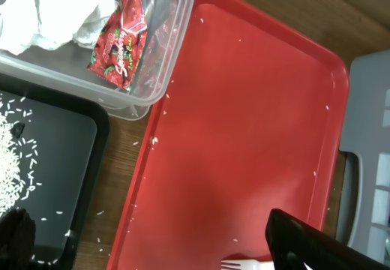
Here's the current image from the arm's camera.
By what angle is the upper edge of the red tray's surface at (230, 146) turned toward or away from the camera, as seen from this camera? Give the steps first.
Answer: Normal (right, down, forward): [0.46, -0.04, -0.89]
Result: 0°.
